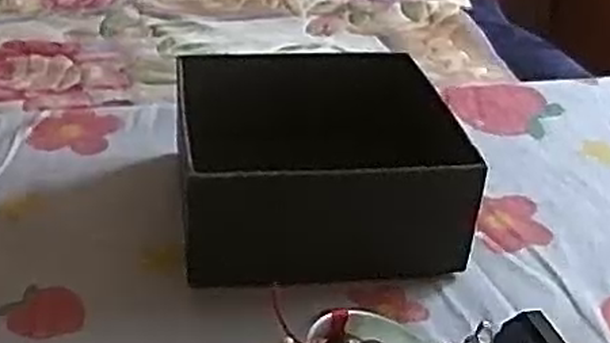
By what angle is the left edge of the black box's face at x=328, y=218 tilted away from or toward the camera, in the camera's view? toward by 13°
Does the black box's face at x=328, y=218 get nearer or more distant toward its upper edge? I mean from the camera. nearer
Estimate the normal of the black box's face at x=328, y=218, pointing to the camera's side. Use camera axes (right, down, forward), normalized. [0.16, 0.51, -0.84]
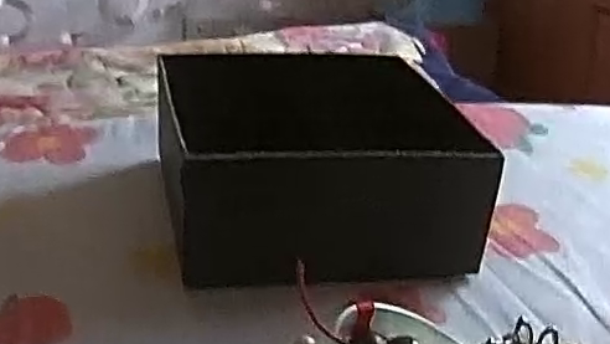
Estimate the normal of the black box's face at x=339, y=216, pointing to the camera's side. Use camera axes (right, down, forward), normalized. [0.22, 0.45, -0.86]
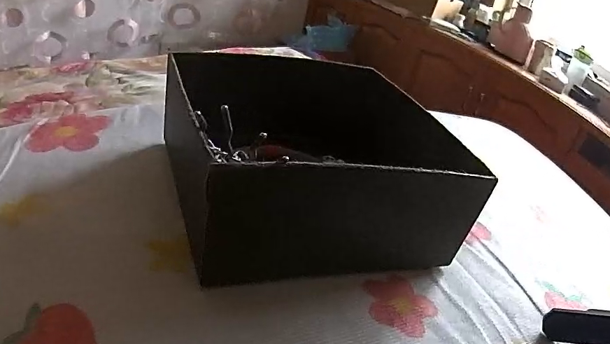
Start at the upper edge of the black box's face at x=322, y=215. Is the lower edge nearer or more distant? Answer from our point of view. more distant
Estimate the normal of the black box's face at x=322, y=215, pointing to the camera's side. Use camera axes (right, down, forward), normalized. [0.34, 0.55, -0.76]
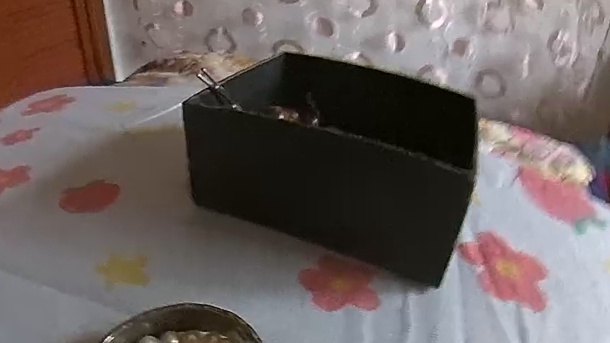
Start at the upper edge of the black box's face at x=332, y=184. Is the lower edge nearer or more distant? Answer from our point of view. more distant
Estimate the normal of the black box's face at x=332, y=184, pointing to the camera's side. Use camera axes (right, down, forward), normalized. [-0.36, 0.42, -0.83]
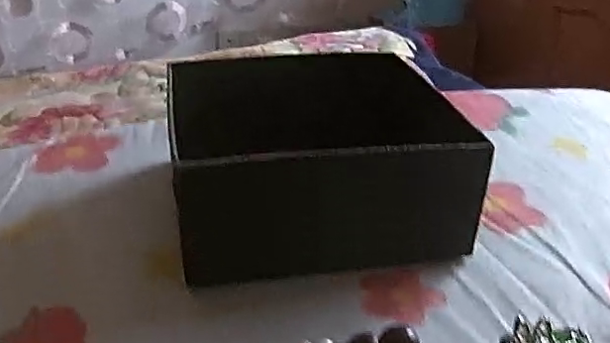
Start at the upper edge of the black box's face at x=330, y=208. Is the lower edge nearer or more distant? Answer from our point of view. more distant
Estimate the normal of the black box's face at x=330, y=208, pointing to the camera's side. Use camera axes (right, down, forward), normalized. [0.22, 0.47, -0.85]
